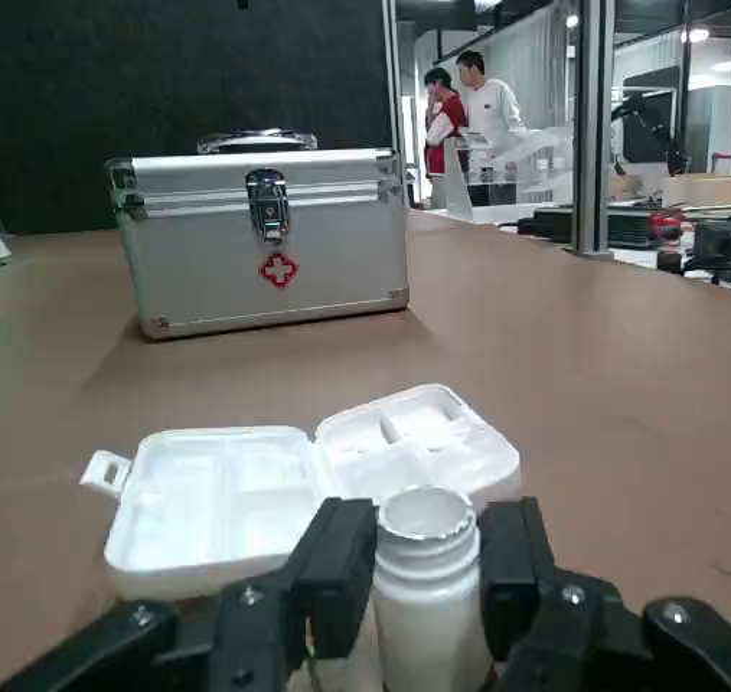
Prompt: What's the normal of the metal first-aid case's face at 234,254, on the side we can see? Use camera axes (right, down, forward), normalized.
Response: [0.18, 0.29, -0.94]

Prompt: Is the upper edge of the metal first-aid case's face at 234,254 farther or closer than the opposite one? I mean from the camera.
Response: Closer

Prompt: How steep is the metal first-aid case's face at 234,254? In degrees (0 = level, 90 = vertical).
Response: 90°

